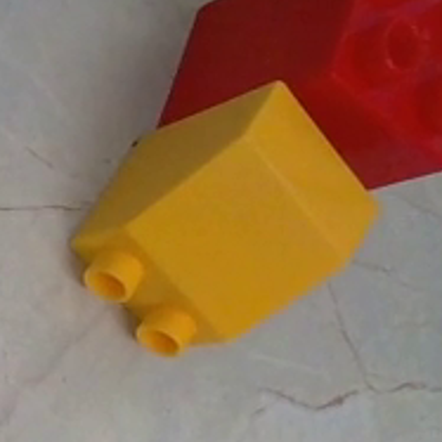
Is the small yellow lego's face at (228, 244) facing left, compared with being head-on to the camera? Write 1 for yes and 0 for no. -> 0
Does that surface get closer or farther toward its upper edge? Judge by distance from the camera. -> closer
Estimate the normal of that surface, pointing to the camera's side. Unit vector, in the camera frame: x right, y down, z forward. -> x=0.23, y=0.37, z=-0.90
